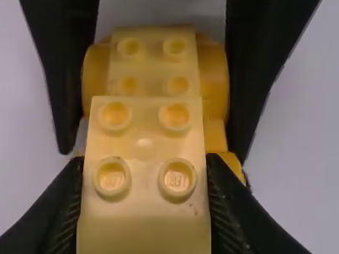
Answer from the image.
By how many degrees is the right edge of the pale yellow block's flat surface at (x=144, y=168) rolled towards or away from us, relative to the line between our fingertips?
0 deg.
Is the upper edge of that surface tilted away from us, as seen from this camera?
Yes.
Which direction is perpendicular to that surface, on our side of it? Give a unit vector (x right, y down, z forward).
(0.05, -0.38, -0.92)
